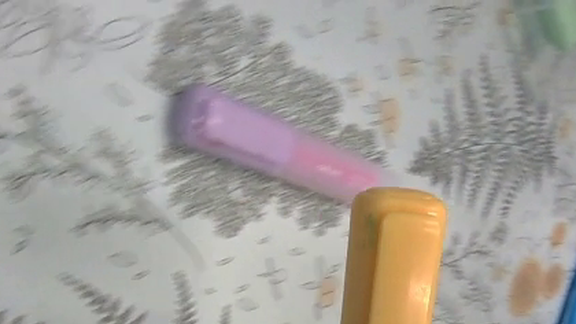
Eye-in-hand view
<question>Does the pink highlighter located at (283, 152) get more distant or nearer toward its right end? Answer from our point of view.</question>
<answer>more distant</answer>
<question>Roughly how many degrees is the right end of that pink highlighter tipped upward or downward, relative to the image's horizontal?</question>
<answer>down by 22°</answer>
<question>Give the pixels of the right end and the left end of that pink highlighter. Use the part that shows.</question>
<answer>(382, 192) and (174, 108)</answer>
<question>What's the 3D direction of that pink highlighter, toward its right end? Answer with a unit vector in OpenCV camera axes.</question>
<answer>x=0.76, y=0.27, z=0.59</answer>
